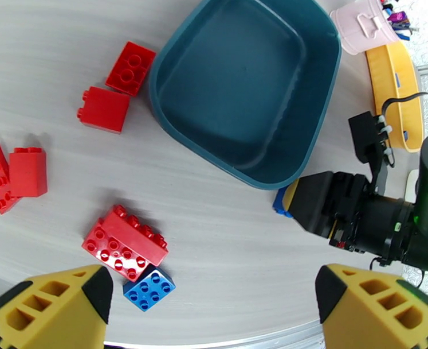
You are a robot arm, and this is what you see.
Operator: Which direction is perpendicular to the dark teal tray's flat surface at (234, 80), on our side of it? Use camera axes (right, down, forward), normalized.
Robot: [0.38, 0.07, -0.92]
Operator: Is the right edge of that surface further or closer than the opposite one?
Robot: further
